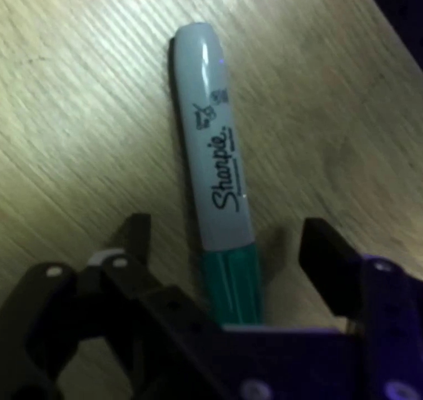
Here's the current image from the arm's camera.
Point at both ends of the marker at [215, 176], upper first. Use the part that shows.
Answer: [190, 24] and [240, 325]
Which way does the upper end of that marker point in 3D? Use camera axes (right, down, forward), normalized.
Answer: [-0.16, -0.98, -0.14]
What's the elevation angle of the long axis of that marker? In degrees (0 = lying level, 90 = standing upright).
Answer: 1 degree
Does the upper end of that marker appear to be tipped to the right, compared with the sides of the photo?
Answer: no
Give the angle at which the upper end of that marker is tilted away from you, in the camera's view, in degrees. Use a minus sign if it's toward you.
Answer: -6
